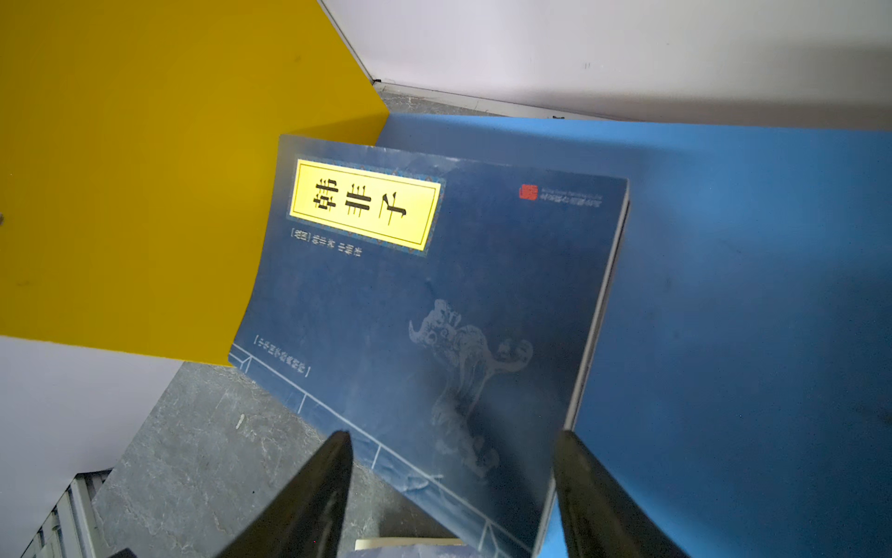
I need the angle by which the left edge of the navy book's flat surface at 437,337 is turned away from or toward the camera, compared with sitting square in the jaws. 28° away from the camera
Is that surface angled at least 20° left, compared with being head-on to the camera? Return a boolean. true
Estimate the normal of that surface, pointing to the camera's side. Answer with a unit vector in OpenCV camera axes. (-0.48, -0.19, -0.86)
